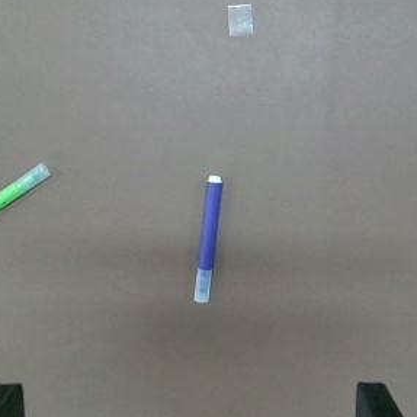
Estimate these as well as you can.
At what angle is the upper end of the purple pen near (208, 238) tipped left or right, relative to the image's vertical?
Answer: right by 6°
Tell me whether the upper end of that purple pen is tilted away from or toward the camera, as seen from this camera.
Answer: toward
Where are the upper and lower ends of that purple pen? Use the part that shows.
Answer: (215, 176) and (201, 303)
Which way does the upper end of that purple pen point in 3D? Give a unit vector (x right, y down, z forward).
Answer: (0.11, -0.98, -0.19)
